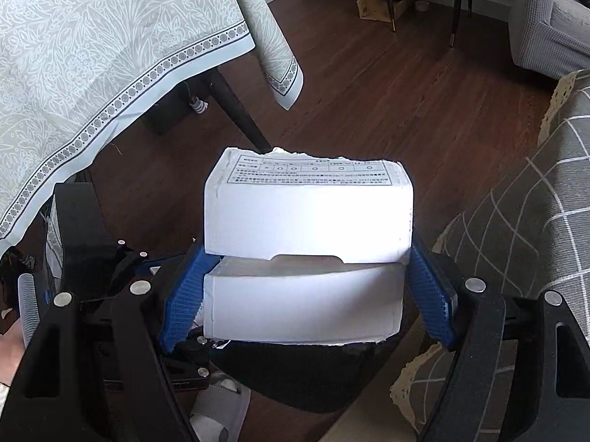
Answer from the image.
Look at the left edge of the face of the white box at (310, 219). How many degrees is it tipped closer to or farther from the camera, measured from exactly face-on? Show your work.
Normal (right, down, forward): (-0.06, 0.09, -0.99)
Result: 0°
